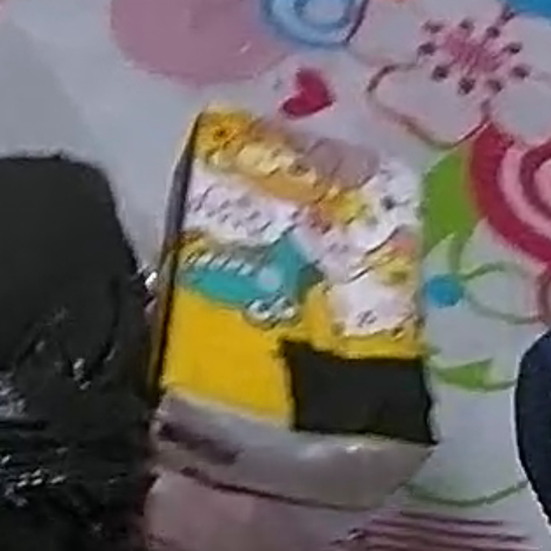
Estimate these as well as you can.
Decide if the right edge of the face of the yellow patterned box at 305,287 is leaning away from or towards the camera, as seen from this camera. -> away from the camera
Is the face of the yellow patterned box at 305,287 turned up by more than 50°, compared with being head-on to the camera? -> no
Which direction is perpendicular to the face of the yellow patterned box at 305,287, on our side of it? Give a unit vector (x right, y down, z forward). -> [0.37, -0.59, -0.71]
